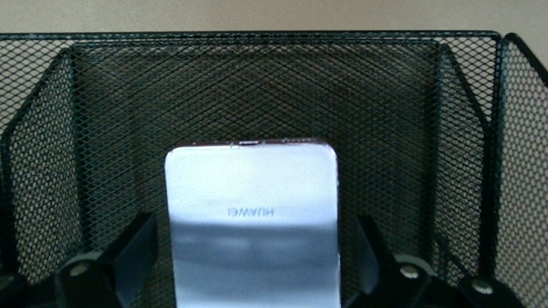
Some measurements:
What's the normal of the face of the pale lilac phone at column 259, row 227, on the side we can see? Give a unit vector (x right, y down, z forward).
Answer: [-0.03, 0.22, -0.98]
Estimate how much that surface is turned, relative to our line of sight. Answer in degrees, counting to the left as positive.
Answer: 4
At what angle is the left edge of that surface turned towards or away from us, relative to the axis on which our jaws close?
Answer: away from us by 1°
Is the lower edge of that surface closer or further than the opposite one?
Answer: further
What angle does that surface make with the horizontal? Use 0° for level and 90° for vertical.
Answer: 3°
